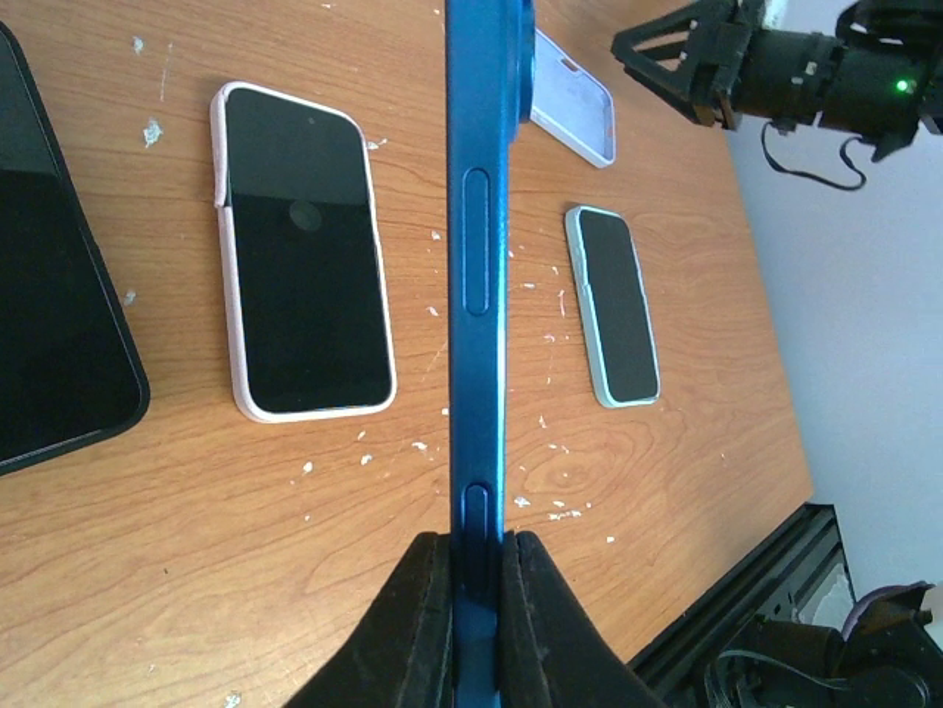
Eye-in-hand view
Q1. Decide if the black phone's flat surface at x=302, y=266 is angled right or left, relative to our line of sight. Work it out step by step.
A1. Normal (right, down, forward): (0.68, -0.19, -0.71)
Result: right

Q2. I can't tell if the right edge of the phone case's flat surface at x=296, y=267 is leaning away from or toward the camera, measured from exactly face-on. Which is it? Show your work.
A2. Normal (right, down, forward): (0.67, -0.19, -0.71)
Result: away

